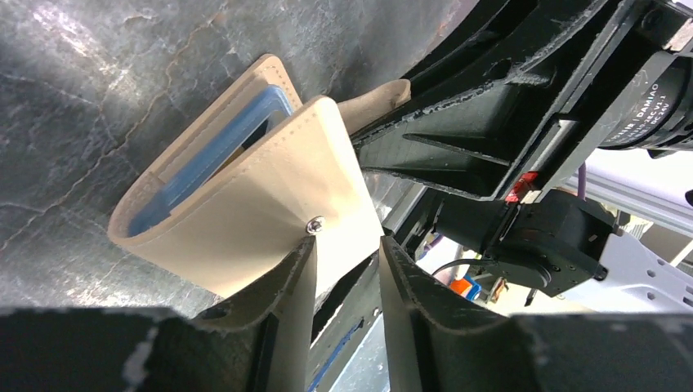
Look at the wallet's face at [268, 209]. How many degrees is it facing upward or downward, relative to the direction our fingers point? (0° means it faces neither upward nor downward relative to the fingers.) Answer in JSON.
{"direction": "up", "degrees": 3}
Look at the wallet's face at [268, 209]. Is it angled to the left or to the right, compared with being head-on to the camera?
right
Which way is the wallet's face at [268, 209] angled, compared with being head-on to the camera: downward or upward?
down
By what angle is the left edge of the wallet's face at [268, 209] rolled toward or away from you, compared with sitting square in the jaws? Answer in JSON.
{"direction": "toward", "degrees": 29}
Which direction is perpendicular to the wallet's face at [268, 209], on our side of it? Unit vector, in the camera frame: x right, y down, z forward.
(0.48, 0.65, -0.60)
